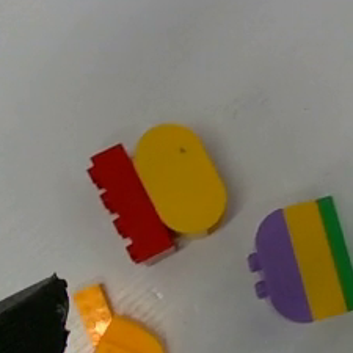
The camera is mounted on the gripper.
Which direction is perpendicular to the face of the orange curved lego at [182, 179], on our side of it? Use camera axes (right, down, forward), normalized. [-0.05, -0.22, -0.97]
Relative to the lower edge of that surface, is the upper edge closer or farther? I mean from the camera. farther
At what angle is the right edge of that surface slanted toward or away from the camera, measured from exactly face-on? toward by 2°
